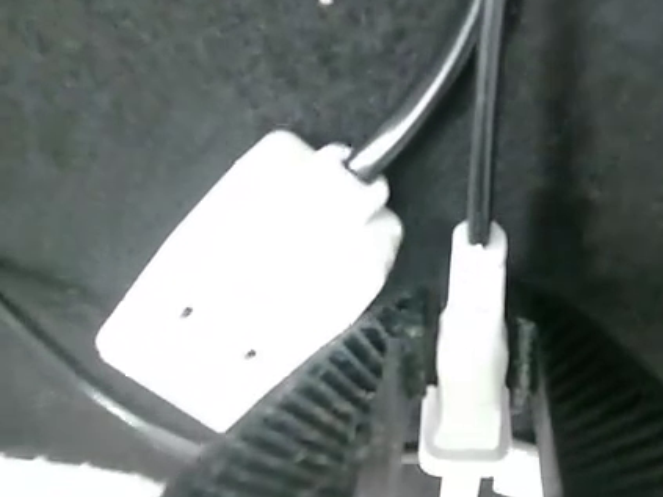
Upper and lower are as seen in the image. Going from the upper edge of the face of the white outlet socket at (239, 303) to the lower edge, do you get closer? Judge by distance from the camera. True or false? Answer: False
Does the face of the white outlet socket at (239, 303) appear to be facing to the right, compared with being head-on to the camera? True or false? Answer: False
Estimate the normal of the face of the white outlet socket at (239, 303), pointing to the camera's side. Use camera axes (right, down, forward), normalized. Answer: [-0.21, 0.39, -0.90]
